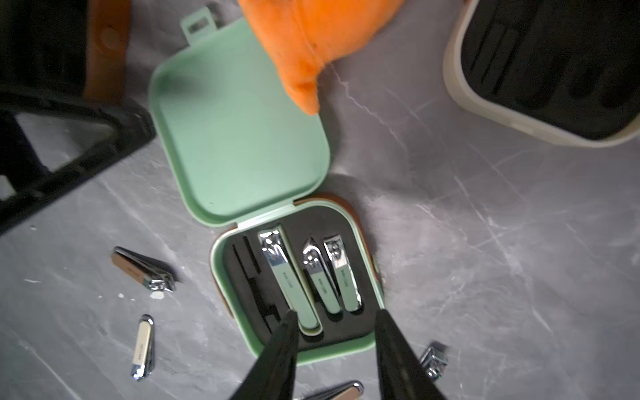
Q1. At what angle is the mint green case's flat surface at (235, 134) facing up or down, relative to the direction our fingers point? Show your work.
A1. Normal (right, down, forward): x=-0.13, y=0.23, z=-0.97
Fingers: x=0.03, y=-0.46, z=0.89
Result: up by 14 degrees

